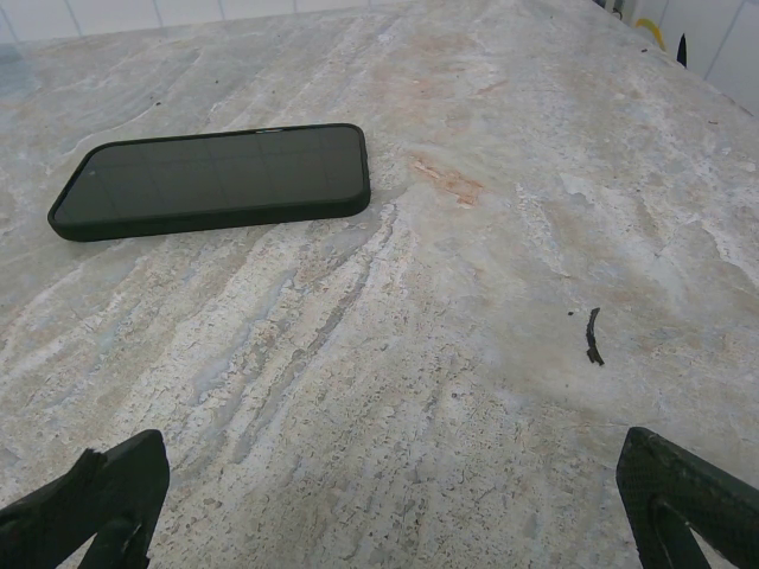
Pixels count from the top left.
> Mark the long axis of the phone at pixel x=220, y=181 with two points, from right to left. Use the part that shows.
x=368, y=164 and x=42, y=201
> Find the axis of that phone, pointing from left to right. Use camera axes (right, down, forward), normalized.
[0.99, -0.12, 0.05]
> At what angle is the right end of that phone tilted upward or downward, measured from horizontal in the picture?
Up by 6°
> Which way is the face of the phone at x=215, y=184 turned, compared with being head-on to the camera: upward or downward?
Up
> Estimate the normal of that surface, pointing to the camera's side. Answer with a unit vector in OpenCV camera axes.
[-0.04, -0.67, -0.75]
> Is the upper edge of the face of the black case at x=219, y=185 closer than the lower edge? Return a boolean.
False
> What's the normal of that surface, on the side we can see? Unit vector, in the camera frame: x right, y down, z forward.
[-0.05, -0.67, -0.74]
